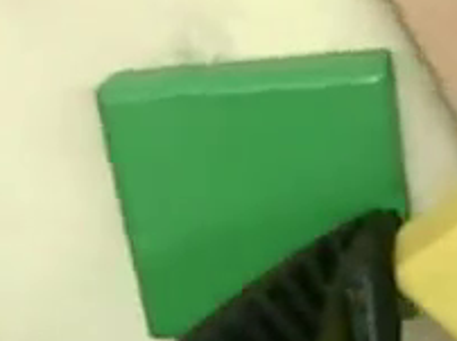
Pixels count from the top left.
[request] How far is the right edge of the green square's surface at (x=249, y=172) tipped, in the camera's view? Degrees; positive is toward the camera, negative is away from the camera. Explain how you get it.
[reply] Normal (right, down, forward): [-0.25, 0.43, -0.86]
Result: 15
